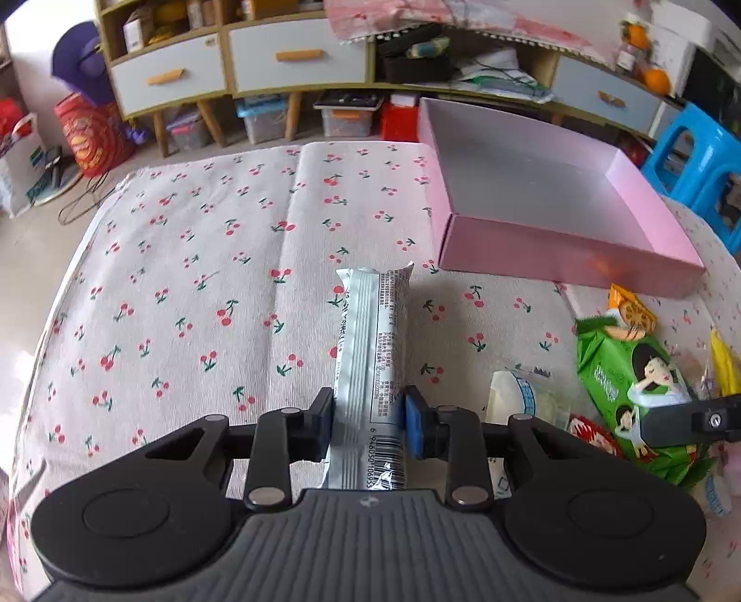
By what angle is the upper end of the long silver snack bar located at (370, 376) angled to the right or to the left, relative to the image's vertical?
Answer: To the right by 3°
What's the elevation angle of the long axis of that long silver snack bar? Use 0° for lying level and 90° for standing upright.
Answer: 1°
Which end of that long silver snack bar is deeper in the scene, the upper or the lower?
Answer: The upper end
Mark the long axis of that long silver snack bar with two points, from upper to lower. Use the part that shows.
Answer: (376, 261) and (364, 490)
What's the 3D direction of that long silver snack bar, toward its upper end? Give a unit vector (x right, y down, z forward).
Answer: (0.05, -0.81, 0.58)
